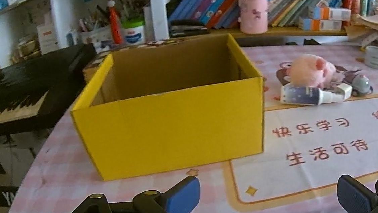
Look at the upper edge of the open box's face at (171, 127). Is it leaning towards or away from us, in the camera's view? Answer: towards
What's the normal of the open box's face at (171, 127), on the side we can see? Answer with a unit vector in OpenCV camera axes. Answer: x=0.07, y=0.51, z=-0.86
